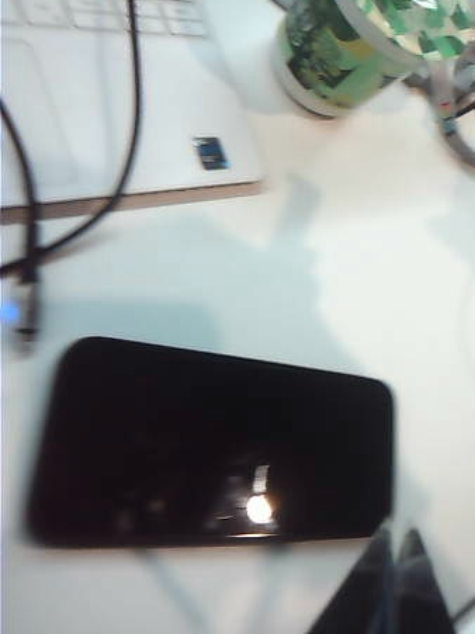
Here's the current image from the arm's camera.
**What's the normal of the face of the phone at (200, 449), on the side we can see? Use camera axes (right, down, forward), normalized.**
[0.40, -0.28, -0.87]

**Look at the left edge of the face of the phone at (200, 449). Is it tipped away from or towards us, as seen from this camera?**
towards us

